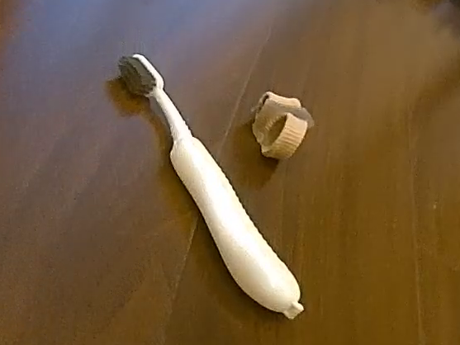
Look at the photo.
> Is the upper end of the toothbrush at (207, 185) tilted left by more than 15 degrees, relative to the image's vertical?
Yep
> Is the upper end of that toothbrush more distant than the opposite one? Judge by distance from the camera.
Yep
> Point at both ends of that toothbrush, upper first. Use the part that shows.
(133, 50) and (288, 321)
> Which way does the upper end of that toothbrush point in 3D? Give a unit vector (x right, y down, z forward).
[-0.45, -0.73, 0.51]
